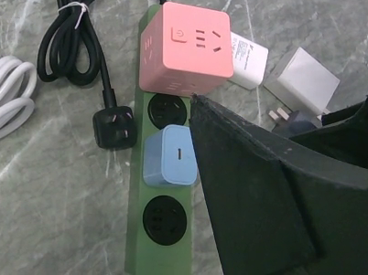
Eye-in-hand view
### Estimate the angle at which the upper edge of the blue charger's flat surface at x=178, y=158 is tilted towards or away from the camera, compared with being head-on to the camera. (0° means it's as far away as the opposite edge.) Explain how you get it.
Normal (right, down, forward): x=0.41, y=-0.18, z=-0.90
Result: 8° away

